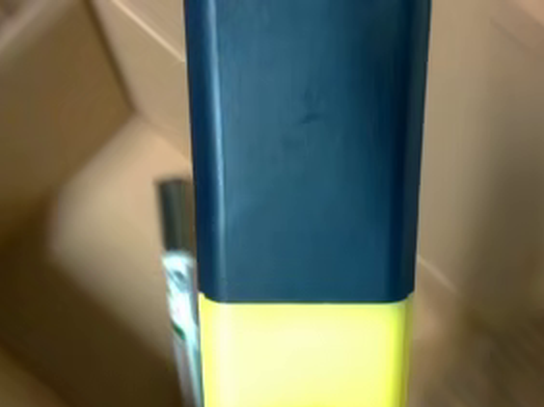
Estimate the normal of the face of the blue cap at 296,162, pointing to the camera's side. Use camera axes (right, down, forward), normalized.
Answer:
x=-0.04, y=0.07, z=-1.00
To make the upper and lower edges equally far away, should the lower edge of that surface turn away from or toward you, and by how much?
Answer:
0 degrees.
